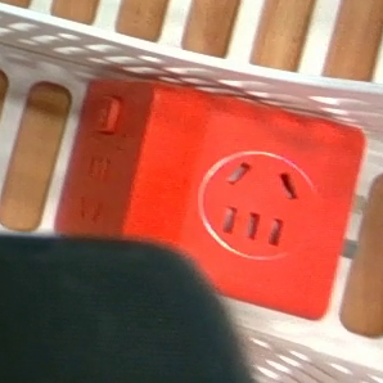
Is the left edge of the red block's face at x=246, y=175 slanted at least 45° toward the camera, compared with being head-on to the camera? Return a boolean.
false

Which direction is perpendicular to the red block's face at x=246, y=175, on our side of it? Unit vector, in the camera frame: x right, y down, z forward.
[0.38, 0.12, -0.92]

